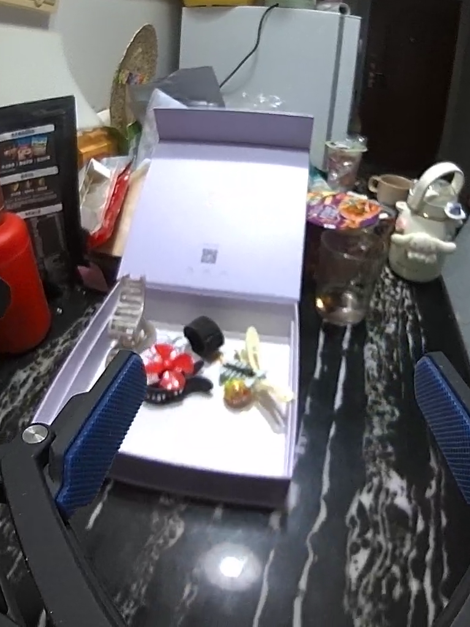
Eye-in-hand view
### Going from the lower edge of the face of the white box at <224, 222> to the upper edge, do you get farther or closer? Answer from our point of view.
farther

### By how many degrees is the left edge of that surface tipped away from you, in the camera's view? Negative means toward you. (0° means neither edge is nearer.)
6

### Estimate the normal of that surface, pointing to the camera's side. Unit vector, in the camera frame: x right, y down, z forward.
(-0.08, -0.25, -0.97)

